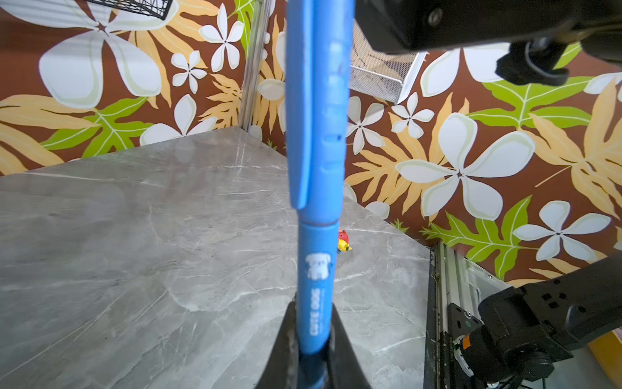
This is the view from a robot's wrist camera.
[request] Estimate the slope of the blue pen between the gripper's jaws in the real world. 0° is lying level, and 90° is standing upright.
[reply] 64°.
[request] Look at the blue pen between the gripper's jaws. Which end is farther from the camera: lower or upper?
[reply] Lower.
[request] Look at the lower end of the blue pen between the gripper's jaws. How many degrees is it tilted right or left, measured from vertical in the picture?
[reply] Left by 1°.
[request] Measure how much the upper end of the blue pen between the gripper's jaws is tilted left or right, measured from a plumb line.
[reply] Left by 23°.
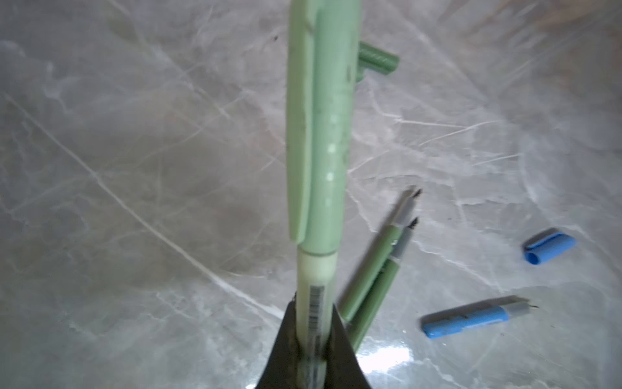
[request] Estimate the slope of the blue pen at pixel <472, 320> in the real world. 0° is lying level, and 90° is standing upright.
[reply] 0°.
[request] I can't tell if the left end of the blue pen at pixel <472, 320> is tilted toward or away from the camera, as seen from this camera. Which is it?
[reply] Toward.
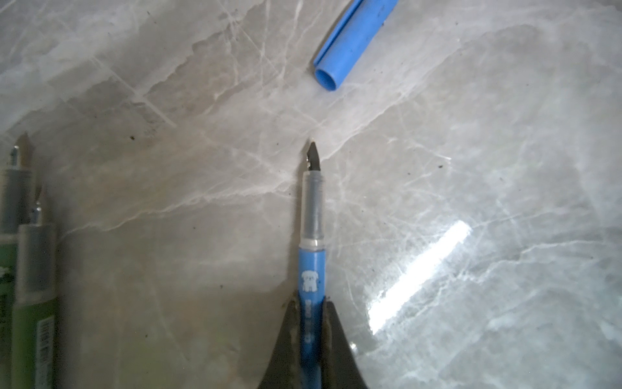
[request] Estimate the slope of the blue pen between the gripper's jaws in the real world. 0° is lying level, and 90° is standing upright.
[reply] 9°.
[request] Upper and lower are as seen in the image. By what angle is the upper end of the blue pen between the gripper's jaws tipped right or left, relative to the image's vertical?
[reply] Right by 1°.
